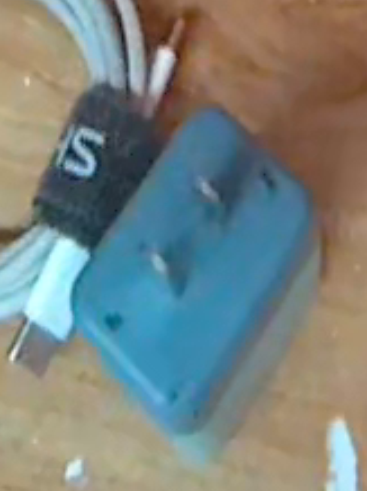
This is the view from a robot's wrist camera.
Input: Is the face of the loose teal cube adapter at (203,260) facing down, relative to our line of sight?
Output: No
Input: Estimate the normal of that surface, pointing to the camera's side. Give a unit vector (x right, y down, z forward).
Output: [-0.12, -0.22, -0.97]
